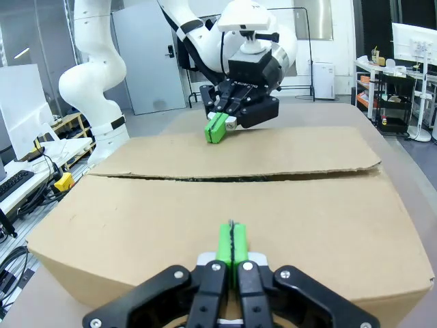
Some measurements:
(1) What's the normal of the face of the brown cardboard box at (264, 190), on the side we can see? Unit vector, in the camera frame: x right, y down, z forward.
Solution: [-0.15, -0.86, -0.48]
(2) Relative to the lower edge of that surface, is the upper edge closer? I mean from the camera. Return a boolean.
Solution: False
